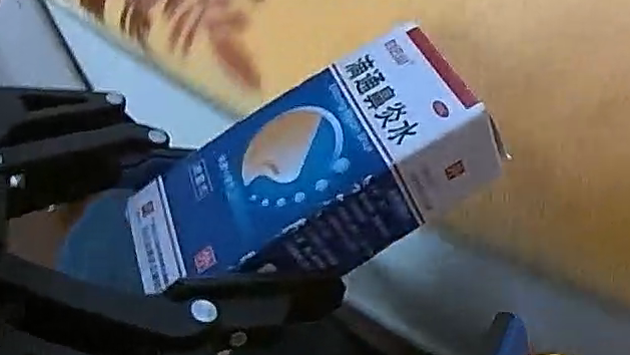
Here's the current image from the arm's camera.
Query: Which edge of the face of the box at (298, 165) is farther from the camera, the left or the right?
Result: left
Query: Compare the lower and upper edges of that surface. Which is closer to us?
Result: lower
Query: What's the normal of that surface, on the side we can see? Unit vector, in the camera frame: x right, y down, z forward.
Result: x=-0.39, y=-0.54, z=-0.74
